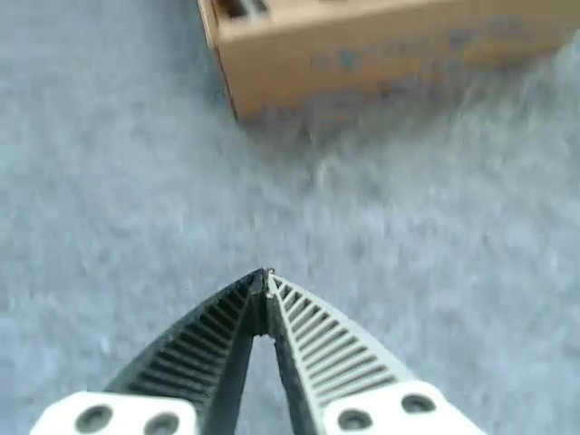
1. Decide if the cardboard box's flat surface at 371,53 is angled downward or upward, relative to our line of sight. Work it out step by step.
Normal (right, down, forward): (0.20, 0.94, -0.28)
Result: downward
